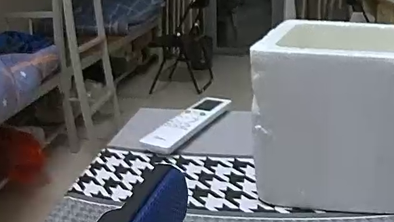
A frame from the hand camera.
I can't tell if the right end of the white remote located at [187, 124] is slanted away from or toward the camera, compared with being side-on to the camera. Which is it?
away
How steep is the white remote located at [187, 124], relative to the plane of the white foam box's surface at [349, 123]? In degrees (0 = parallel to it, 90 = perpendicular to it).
81°
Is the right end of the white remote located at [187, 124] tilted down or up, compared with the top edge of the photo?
up
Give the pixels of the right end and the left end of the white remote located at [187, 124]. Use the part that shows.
[228, 97] and [145, 151]
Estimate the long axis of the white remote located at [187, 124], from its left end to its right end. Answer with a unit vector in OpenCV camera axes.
(0.54, -0.33, 0.77)
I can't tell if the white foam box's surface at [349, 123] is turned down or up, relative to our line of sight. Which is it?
down
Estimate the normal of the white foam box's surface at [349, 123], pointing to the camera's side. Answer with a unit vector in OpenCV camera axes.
(-0.39, 0.35, -0.85)
